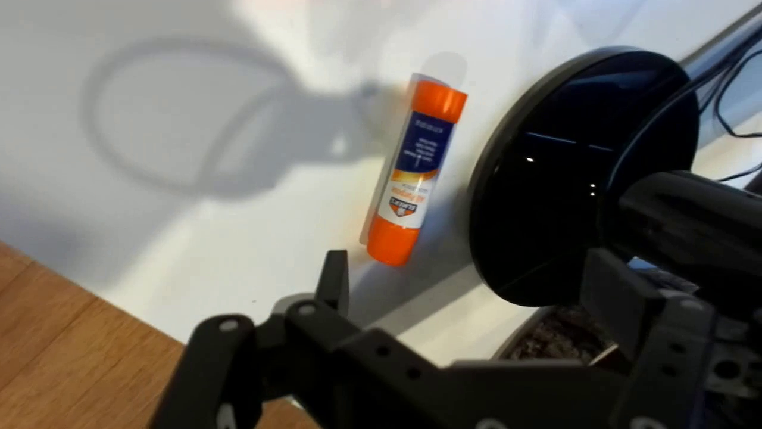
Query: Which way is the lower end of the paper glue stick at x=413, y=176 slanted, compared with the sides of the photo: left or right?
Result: left
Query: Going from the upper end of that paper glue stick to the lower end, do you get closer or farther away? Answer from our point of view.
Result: farther away
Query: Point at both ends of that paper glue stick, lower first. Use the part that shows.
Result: x=386, y=263 and x=442, y=85
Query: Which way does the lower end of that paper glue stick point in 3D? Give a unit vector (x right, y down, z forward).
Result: [-0.27, 0.91, 0.31]
